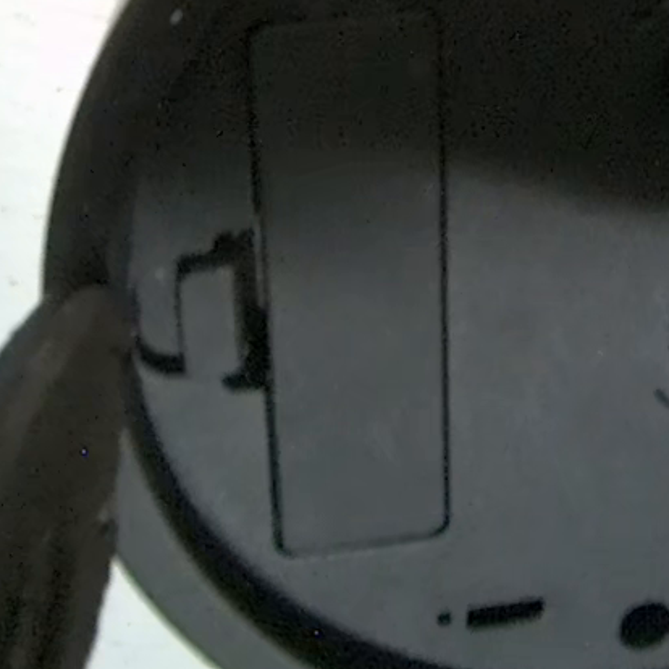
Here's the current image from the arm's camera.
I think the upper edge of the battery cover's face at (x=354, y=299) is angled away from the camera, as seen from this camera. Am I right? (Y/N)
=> N
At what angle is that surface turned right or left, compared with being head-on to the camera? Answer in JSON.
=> {"direction": "right", "degrees": 1}
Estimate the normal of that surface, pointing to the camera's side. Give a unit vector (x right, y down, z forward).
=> [0.00, 0.64, -0.76]
